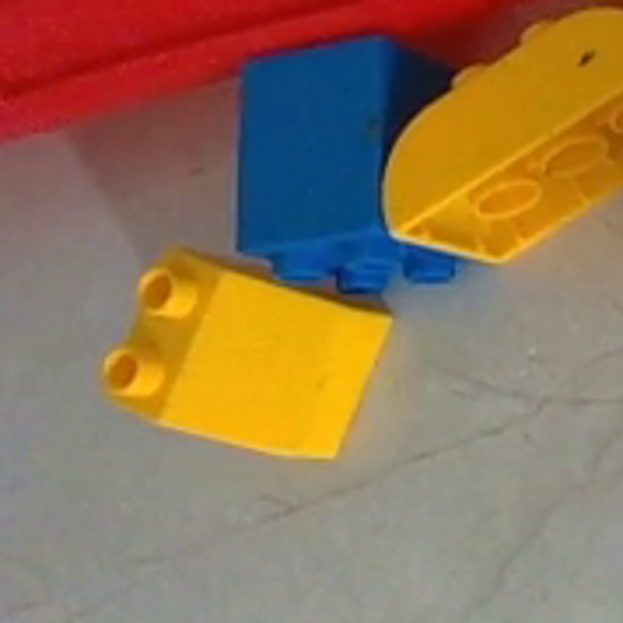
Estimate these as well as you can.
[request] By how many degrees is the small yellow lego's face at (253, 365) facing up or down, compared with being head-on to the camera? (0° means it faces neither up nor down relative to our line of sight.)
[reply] 13 deg down
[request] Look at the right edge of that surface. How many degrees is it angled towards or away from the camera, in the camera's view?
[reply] 5 deg away from the camera
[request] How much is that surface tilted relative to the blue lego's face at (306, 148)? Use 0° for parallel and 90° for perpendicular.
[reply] 52 deg
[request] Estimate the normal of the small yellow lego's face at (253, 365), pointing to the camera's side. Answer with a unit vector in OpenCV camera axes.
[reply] (0.11, 0.19, -0.98)
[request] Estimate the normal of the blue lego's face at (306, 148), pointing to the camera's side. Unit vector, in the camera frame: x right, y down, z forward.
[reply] (-0.67, -0.14, -0.73)
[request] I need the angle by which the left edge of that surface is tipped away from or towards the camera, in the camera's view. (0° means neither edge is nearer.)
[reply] 43 deg away from the camera
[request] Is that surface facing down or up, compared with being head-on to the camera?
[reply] up
